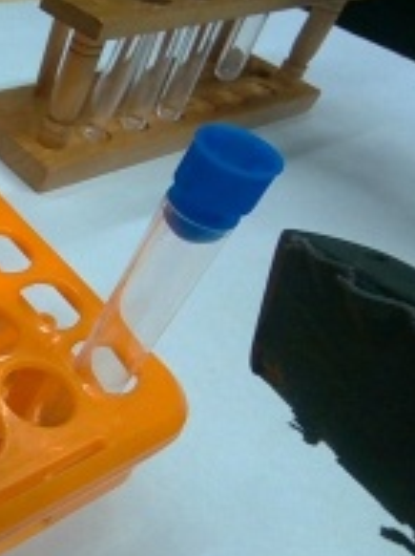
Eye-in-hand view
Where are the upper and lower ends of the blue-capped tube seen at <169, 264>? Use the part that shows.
<249, 133> and <93, 385>

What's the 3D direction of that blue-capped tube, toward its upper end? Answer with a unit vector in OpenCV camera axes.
(0.42, -0.67, -0.61)

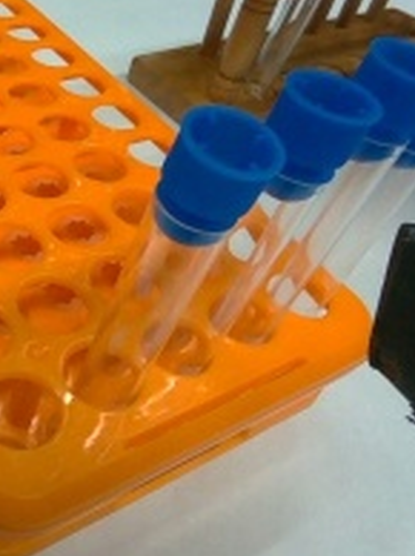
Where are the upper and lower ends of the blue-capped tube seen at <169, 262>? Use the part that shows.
<243, 113> and <96, 407>

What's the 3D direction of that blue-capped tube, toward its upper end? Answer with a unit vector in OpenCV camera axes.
(0.34, -0.57, -0.75)

